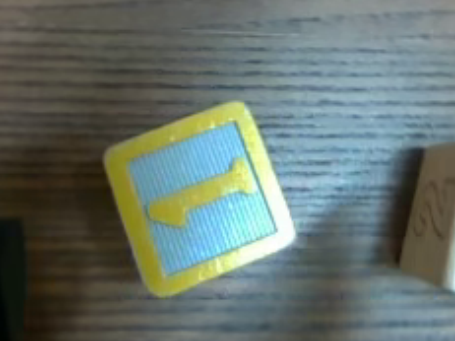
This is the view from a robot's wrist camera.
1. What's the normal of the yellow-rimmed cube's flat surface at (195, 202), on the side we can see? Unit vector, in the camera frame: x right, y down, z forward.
(0.04, -0.05, -1.00)
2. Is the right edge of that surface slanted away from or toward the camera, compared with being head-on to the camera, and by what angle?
0 degrees
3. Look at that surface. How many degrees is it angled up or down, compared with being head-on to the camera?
0 degrees
